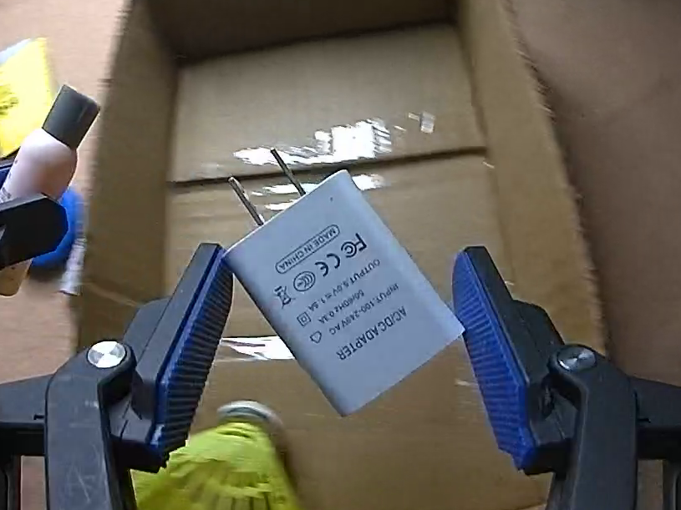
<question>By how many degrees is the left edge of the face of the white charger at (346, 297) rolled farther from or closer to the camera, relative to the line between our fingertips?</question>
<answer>farther from the camera by 3°</answer>
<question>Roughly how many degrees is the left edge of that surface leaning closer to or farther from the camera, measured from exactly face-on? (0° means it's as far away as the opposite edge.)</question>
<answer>farther from the camera by 2°</answer>
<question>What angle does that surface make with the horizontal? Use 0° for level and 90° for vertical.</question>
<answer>13°</answer>
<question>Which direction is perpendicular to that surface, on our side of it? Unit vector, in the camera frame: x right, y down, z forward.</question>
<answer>x=-0.05, y=-0.06, z=-1.00</answer>
